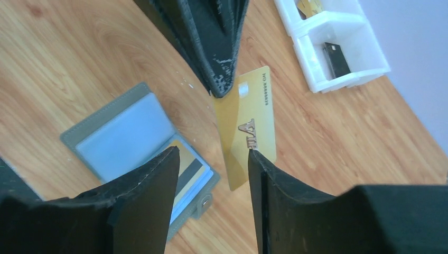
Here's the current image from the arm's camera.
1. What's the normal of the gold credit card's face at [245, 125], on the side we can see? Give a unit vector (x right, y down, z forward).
x=0.60, y=0.24, z=-0.76
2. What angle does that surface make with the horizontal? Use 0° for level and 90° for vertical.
32°
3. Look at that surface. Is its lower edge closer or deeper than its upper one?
deeper
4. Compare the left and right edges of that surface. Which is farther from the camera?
the right edge
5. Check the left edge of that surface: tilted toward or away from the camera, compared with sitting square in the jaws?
toward the camera
